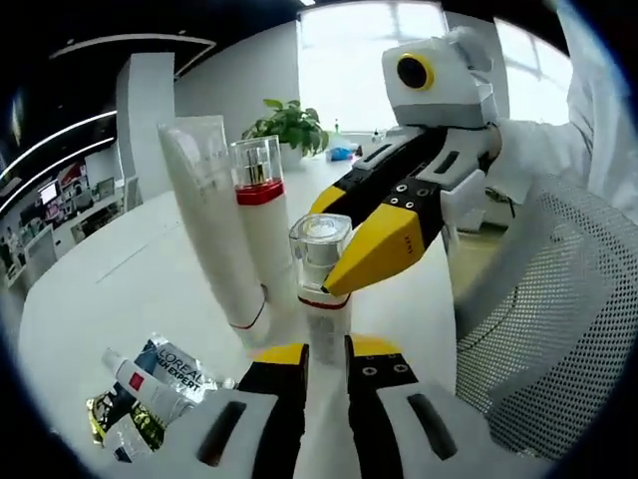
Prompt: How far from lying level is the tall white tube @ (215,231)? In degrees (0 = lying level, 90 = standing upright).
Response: 87°

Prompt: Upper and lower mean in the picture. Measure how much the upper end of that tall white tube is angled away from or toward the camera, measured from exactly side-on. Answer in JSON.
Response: {"direction": "toward", "degrees": 27}

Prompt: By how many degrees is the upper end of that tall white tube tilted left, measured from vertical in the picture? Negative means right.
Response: 18

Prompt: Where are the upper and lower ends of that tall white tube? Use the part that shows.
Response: (190,114) and (263,342)

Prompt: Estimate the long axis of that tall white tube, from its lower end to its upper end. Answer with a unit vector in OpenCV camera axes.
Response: [-0.10, -0.87, -0.47]

